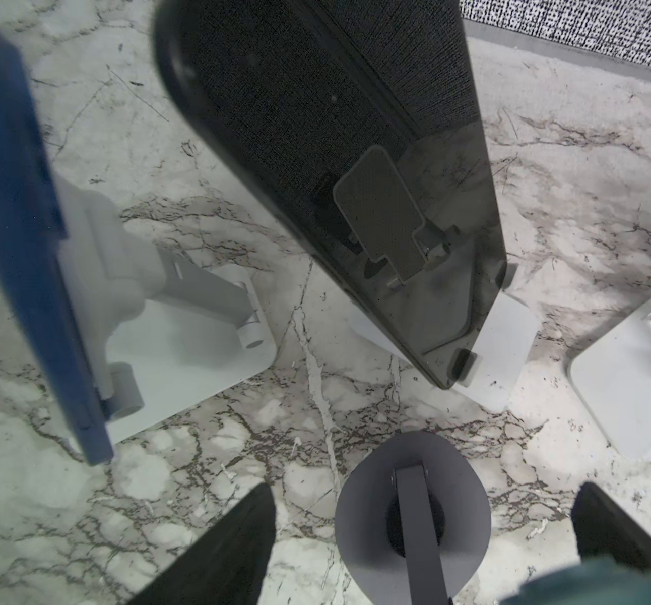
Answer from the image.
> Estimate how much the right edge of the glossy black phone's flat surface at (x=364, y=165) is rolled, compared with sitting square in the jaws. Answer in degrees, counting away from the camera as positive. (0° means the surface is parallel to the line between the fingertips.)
53
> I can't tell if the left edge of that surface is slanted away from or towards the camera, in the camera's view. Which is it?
towards
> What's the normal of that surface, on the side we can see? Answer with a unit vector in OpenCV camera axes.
[0.63, 0.30, -0.72]
